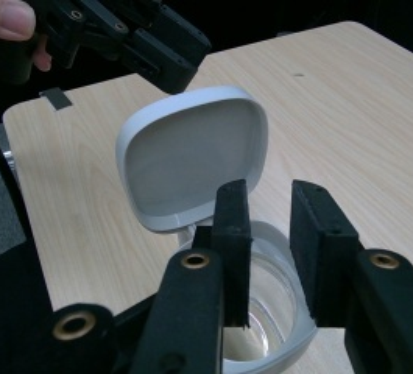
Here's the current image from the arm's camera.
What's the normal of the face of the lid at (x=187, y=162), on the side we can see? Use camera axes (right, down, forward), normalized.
(0.36, 0.68, -0.64)
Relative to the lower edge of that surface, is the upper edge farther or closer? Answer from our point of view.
closer
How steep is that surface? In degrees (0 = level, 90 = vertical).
88 degrees
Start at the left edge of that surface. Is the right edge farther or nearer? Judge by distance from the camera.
farther
